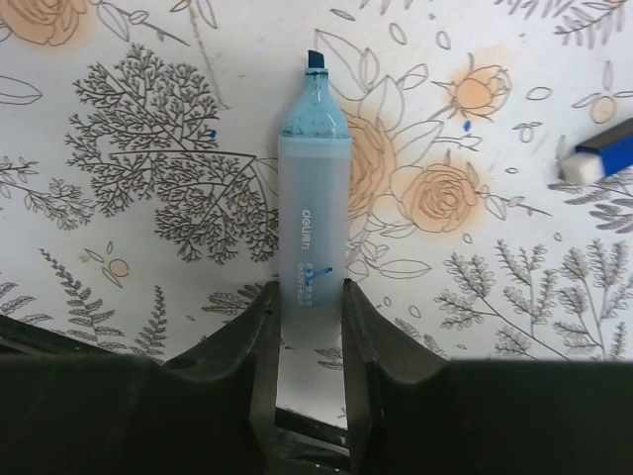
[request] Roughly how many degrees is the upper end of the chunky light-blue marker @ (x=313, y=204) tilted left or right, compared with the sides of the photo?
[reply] Right by 1°.
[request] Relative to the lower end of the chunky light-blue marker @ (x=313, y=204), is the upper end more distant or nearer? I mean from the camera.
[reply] Nearer.
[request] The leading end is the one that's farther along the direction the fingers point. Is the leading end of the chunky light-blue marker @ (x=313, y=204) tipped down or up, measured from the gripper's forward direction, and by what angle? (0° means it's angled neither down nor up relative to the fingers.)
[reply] Up by 59°.
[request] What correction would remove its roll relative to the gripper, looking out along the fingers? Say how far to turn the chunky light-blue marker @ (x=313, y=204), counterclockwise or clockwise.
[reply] Turn it counterclockwise by 2°.
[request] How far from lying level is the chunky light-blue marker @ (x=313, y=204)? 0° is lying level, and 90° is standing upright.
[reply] 1°.
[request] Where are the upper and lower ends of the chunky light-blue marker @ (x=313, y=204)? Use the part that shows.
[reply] (x=317, y=51) and (x=310, y=347)
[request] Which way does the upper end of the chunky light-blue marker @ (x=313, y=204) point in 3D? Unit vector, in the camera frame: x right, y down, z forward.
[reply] [0.03, -0.95, -0.32]
